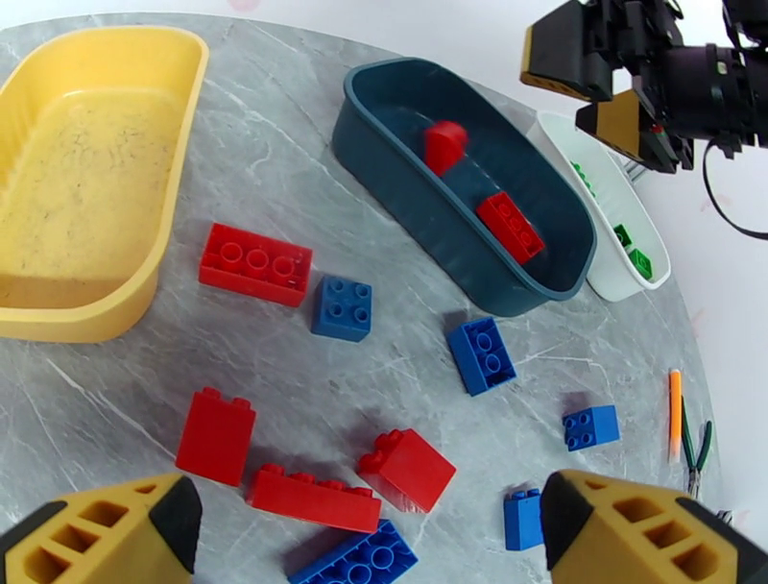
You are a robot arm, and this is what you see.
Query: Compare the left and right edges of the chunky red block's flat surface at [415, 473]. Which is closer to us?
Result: The left edge
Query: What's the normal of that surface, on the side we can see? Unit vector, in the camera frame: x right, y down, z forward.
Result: [0.42, -0.43, -0.80]
